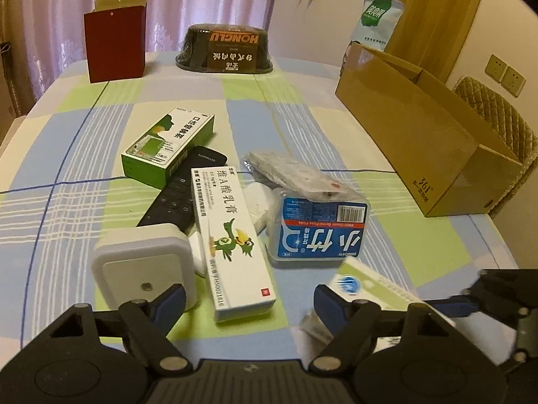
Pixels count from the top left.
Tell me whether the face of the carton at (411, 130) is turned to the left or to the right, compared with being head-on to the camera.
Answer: left
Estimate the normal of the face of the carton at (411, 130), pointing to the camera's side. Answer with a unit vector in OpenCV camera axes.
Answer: (-0.96, 0.05, -0.28)
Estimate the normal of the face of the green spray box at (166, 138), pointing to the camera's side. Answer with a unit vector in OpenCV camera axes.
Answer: (0.24, -0.65, -0.72)
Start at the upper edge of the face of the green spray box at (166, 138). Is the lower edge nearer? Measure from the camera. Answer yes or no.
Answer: yes
